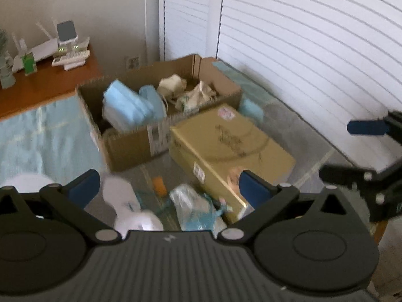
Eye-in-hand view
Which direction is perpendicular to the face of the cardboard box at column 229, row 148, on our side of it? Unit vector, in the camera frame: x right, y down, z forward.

[0.11, -0.64, -0.76]

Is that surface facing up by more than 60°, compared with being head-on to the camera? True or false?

False.

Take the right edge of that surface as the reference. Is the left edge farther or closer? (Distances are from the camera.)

Closer.

